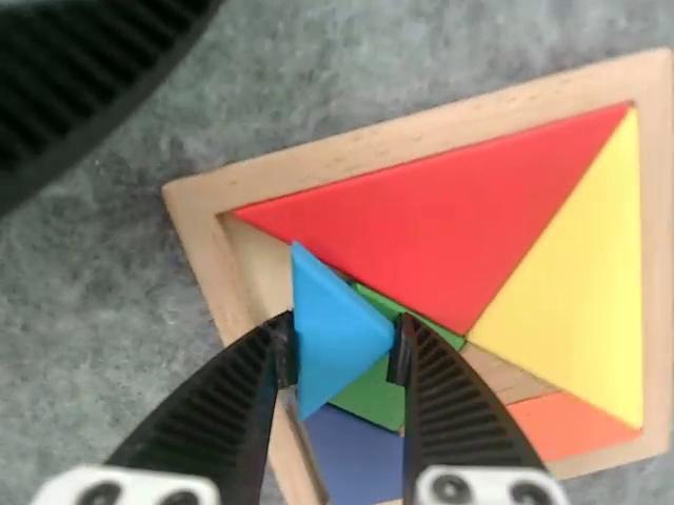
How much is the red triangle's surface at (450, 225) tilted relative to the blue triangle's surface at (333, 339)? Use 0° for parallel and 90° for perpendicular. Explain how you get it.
Normal (right, down, forward): [0.09, 0.34, -0.94]
Other normal: [-0.10, 0.37, -0.92]
Result: 11°
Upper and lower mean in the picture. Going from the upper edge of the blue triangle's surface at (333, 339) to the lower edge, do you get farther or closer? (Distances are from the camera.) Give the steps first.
Normal (right, down, forward): [-0.10, 0.37, -0.92]
Result: farther
